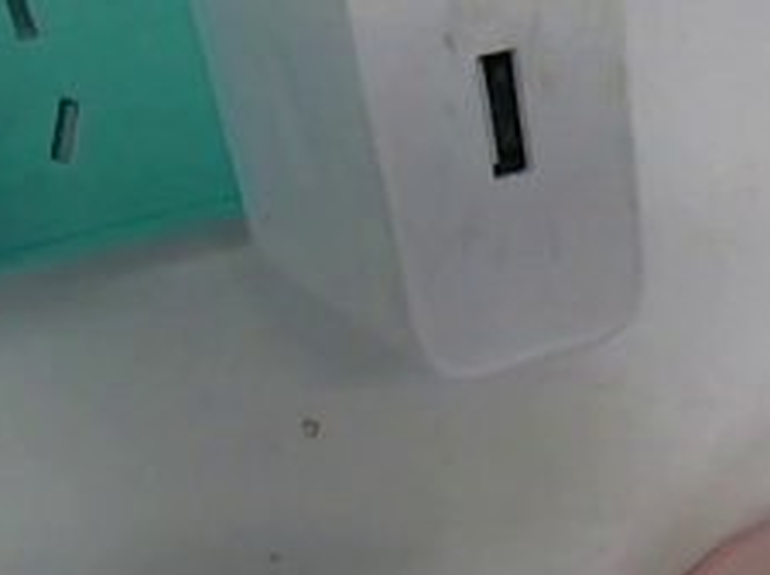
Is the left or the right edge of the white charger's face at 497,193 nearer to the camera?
left
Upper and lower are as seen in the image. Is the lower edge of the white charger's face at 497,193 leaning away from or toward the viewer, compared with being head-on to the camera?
away
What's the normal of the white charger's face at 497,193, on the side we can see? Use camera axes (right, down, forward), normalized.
x=0.39, y=0.18, z=-0.91
